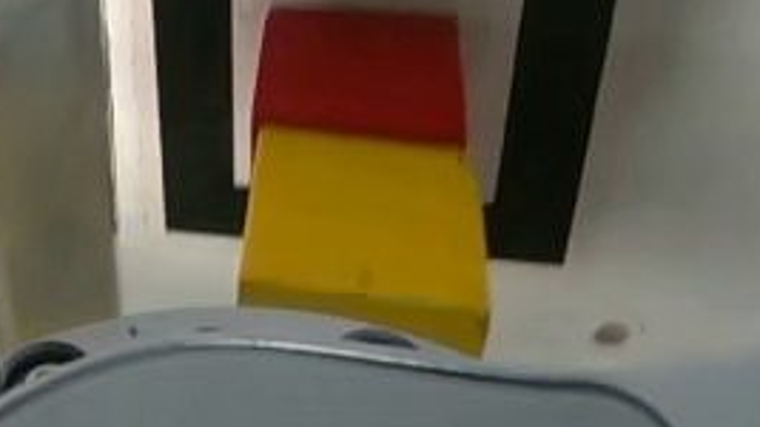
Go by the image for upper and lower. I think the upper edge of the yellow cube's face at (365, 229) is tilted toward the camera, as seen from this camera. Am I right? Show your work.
Normal (right, down, forward): x=0.11, y=-0.72, z=-0.69
Result: no
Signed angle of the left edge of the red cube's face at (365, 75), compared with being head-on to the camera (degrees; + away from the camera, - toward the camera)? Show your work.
Normal (right, down, forward): x=0.09, y=-0.72, z=-0.69
Result: -7
